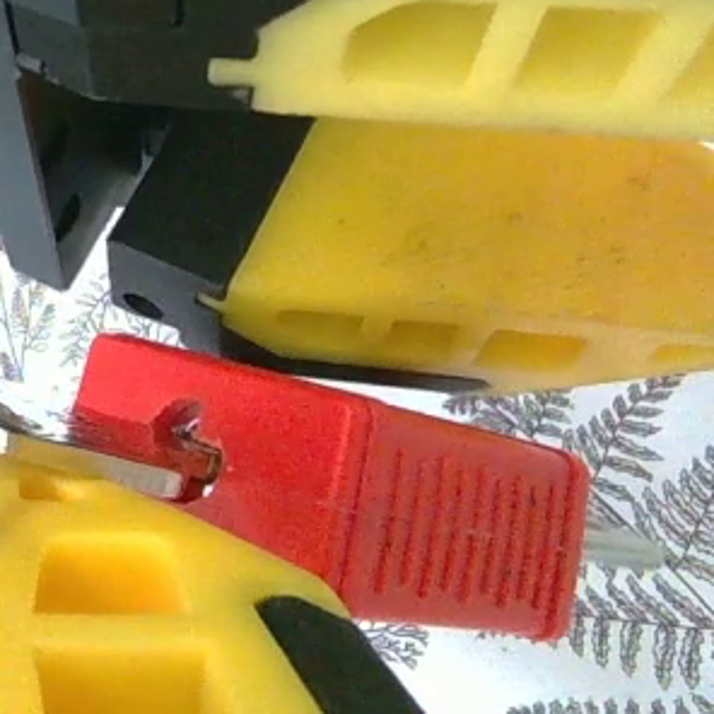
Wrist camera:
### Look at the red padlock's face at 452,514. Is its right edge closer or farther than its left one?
farther

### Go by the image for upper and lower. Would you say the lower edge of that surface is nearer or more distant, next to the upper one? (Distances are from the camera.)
more distant

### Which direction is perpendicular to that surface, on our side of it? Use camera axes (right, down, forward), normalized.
[0.78, 0.14, -0.61]

